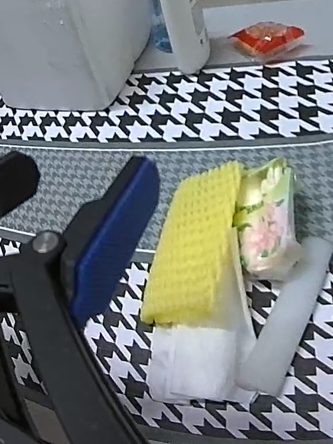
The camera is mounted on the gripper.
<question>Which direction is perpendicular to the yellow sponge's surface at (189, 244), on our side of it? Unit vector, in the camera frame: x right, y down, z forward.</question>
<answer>[-0.68, -0.54, -0.50]</answer>
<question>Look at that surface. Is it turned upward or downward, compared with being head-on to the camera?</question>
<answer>upward</answer>
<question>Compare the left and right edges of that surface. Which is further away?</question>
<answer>the left edge</answer>
